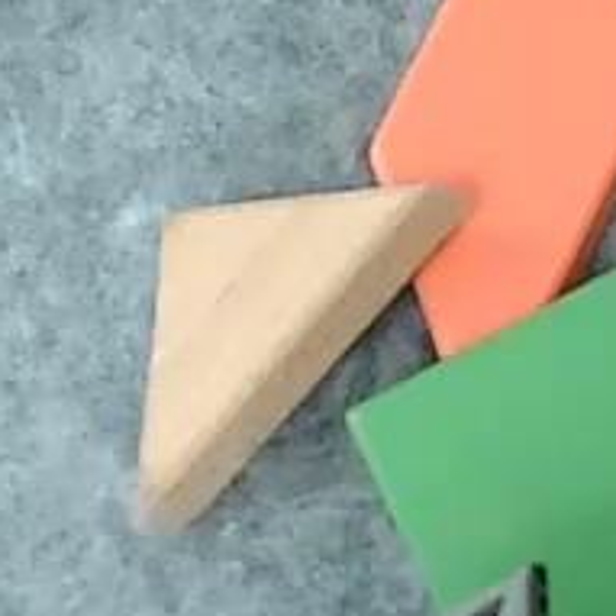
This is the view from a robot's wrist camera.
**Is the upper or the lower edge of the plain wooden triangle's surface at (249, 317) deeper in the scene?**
the upper edge

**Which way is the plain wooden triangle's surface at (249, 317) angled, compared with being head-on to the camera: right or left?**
left

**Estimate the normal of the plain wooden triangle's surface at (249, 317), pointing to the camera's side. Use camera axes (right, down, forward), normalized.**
x=-0.53, y=-0.33, z=-0.78

